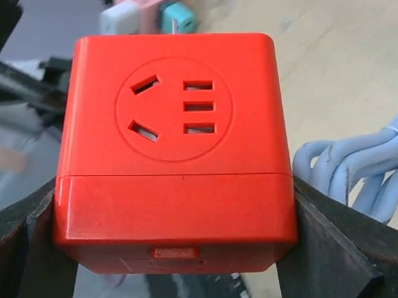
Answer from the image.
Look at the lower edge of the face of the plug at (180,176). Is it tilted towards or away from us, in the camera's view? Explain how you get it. Normal (right, down, forward): [0.02, -0.35, -0.94]
Result: towards
